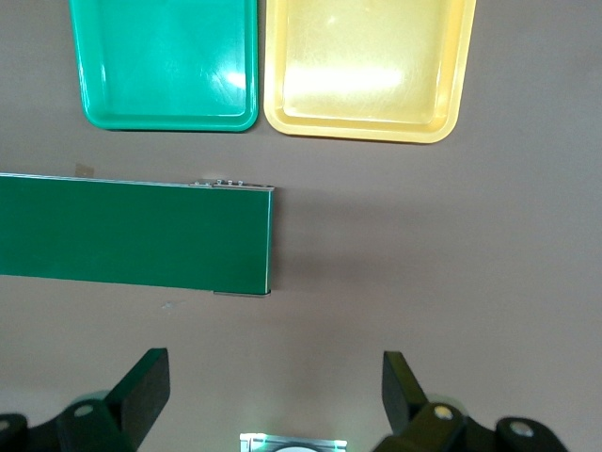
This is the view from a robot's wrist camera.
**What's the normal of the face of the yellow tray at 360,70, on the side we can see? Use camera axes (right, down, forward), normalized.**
x=-0.07, y=0.26, z=-0.96

